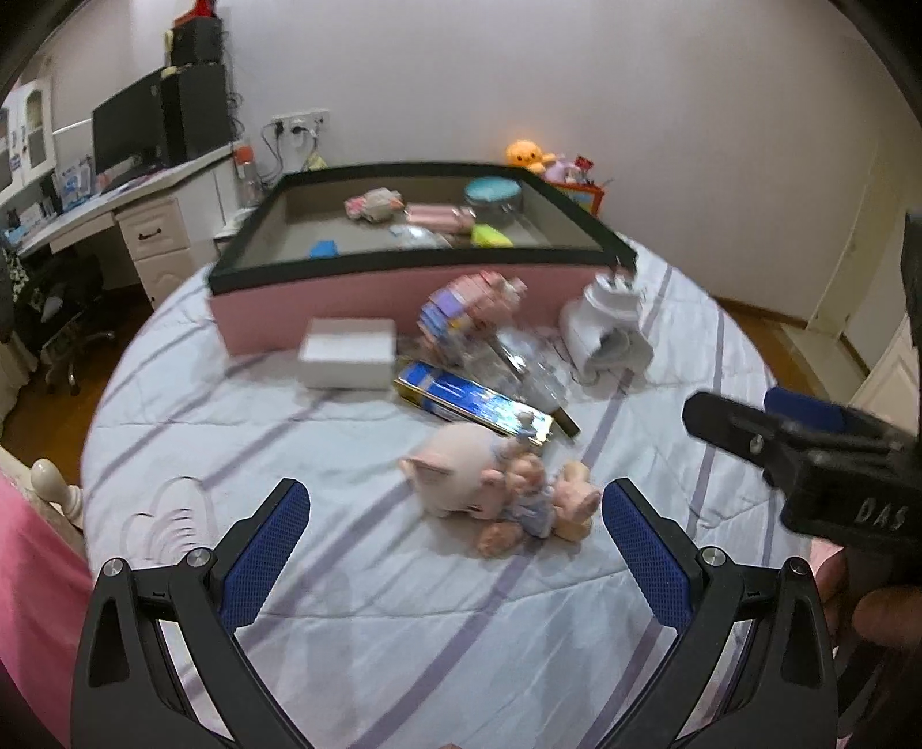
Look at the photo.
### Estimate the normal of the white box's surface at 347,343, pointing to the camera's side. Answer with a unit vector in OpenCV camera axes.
[0.14, -0.68, -0.72]

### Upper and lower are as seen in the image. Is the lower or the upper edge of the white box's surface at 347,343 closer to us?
Lower.

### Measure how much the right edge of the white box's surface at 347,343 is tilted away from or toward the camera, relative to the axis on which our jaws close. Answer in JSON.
{"direction": "away", "degrees": 6}

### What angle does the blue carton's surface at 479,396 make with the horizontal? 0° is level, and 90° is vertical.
5 deg.

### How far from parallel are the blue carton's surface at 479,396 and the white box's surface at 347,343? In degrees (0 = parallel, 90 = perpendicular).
7 deg.

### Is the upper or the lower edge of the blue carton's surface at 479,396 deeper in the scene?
Upper.

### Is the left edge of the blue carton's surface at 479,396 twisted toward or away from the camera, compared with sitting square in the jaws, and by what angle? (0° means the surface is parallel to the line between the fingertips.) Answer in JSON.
{"direction": "toward", "degrees": 1}

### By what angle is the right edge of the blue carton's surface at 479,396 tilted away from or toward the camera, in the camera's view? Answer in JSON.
{"direction": "away", "degrees": 6}

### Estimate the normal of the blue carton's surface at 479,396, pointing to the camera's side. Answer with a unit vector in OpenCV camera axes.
[0.04, -0.64, -0.77]

